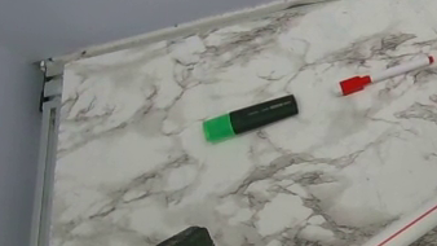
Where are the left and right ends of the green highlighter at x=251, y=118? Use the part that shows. x=203, y=134 and x=296, y=103
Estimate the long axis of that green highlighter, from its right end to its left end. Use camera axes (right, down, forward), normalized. (-0.92, 0.32, 0.23)
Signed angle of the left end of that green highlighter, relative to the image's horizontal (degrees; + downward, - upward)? 18
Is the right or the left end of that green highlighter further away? Left
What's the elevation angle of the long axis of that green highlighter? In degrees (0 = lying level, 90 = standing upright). 3°
